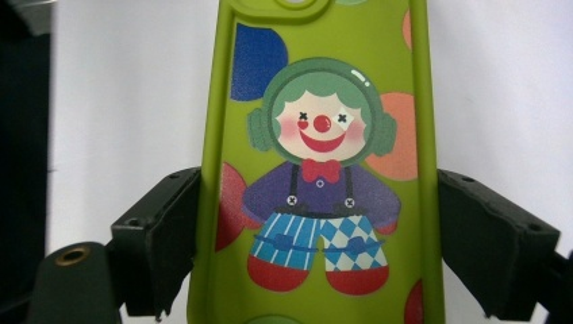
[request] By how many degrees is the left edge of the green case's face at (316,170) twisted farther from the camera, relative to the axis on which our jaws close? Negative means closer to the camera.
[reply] 0
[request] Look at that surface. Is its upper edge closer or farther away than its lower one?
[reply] Farther away.
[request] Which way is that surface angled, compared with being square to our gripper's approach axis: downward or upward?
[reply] Upward.
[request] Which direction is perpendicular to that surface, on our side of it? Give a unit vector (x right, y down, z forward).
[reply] x=0.00, y=-0.21, z=-0.98
